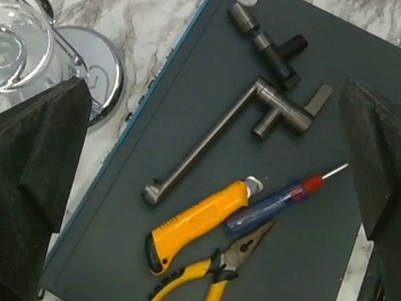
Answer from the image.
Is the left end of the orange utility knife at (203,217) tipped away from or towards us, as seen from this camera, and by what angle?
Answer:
9° towards
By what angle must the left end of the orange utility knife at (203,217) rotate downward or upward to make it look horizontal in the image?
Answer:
turn it 33° up
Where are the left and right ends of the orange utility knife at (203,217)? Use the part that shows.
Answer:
(143,256) and (259,180)
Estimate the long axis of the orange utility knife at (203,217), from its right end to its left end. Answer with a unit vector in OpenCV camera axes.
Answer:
(-0.85, 0.48, -0.22)
